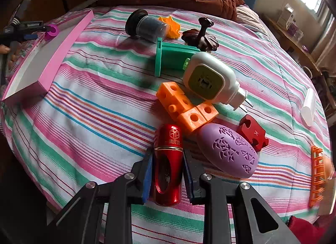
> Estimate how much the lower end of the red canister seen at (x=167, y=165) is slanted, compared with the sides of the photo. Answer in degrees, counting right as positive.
-3
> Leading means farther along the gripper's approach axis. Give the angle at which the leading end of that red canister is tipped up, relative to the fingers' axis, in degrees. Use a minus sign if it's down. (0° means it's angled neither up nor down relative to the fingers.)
52
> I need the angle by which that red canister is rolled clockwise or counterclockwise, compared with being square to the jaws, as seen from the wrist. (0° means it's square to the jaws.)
Clockwise by 3°
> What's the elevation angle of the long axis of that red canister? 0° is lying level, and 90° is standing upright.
2°
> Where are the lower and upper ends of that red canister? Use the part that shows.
(x=165, y=206) and (x=169, y=124)
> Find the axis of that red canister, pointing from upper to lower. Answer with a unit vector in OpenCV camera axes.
x=-0.04, y=0.93, z=-0.36
